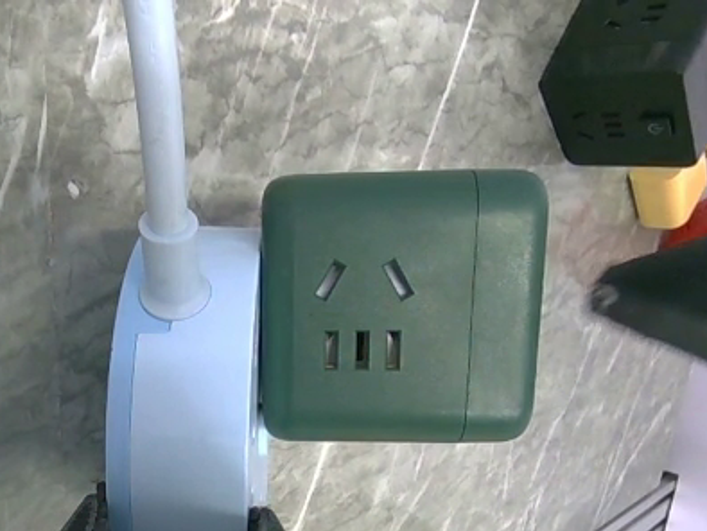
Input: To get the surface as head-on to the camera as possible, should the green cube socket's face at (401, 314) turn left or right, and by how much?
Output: Turn it left by 9°
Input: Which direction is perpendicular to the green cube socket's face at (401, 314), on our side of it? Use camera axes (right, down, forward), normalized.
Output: [0.09, -0.04, -0.99]
